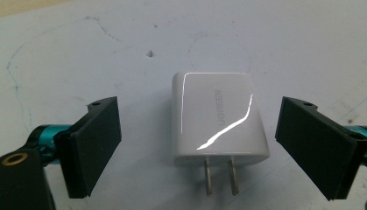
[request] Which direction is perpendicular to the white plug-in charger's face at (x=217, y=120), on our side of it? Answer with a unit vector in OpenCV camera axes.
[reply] [0.07, -0.47, -0.88]
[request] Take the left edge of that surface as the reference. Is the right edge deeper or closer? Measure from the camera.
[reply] Deeper.
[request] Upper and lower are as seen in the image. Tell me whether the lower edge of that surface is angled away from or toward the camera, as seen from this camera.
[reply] Toward the camera.
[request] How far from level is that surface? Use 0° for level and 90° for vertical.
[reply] 1°.
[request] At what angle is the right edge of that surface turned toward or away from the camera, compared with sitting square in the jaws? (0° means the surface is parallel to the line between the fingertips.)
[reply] Away from the camera by 4°.
